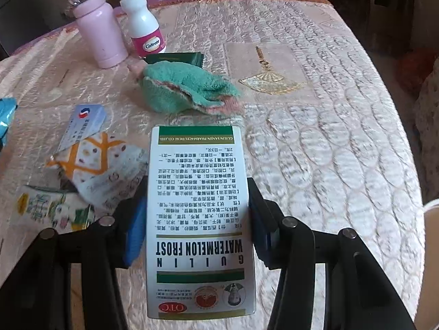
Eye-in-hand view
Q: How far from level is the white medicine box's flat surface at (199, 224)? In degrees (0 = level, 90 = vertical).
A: 14 degrees
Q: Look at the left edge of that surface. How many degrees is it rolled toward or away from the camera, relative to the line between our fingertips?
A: Toward the camera by 1 degree
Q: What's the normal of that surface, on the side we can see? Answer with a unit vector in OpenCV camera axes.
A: [0.12, -0.36, -0.92]
